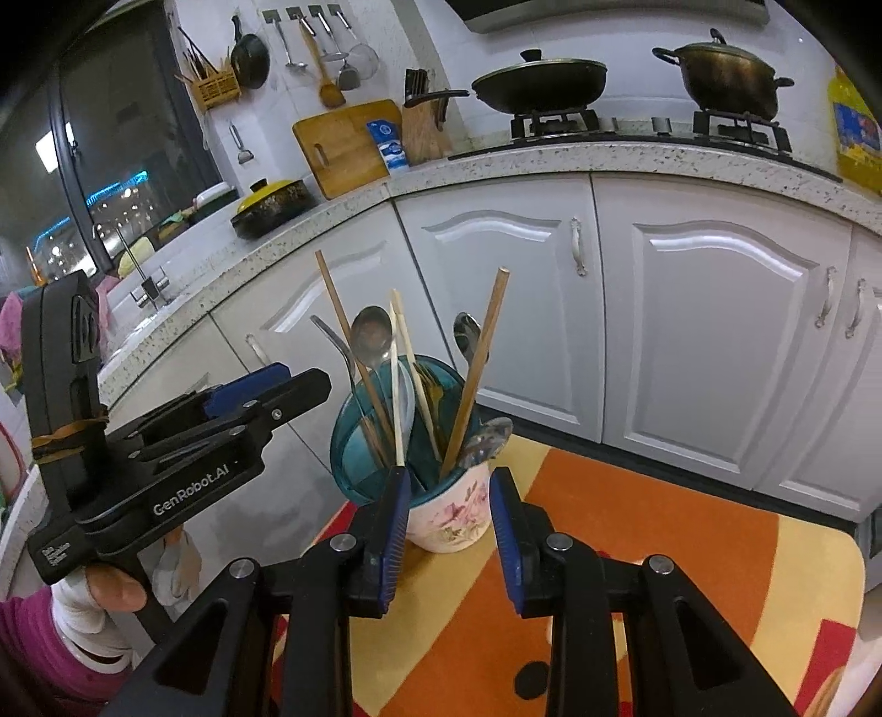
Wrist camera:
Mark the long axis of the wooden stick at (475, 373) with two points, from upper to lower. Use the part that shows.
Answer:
(505, 268) and (444, 479)
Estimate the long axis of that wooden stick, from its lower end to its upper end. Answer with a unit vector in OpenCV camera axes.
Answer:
x=0.17, y=-0.81, z=-0.56
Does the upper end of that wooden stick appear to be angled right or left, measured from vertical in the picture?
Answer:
right
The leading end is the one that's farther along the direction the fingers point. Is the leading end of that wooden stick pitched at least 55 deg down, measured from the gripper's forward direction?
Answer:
yes
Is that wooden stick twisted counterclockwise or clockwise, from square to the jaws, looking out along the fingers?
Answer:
clockwise
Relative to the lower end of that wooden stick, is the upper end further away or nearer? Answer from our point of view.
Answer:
nearer
